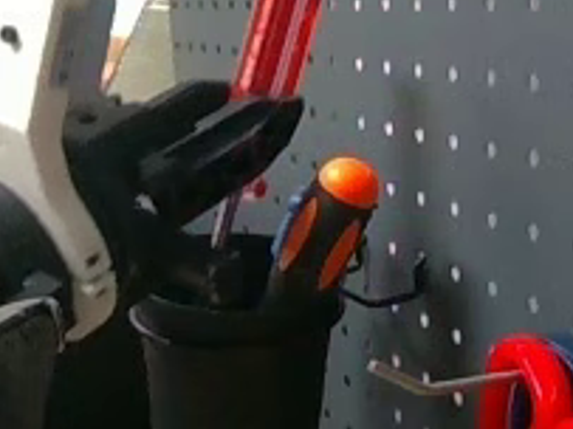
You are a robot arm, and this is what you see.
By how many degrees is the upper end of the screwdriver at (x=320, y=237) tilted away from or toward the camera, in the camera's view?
Toward the camera by 28 deg
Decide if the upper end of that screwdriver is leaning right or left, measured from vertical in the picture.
Right
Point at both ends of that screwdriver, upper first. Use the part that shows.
(x=361, y=160) and (x=279, y=314)
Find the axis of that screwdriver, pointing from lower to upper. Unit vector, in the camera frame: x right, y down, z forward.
x=0.40, y=-0.79, z=-0.47
